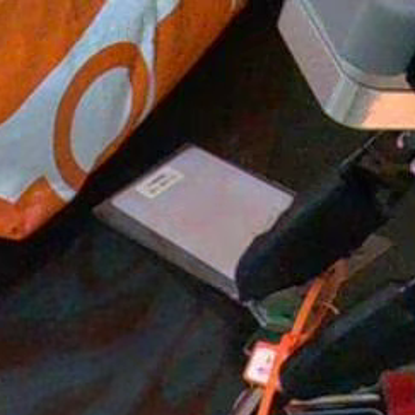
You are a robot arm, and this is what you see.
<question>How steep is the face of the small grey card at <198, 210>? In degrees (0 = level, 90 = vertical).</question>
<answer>5°.</answer>
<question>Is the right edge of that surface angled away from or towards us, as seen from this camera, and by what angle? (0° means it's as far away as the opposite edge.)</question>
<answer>Towards by 3°.</answer>
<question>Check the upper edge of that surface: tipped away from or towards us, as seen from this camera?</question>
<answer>Away.</answer>
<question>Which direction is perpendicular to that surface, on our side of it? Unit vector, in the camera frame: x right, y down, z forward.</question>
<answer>[-0.02, -0.76, -0.65]</answer>
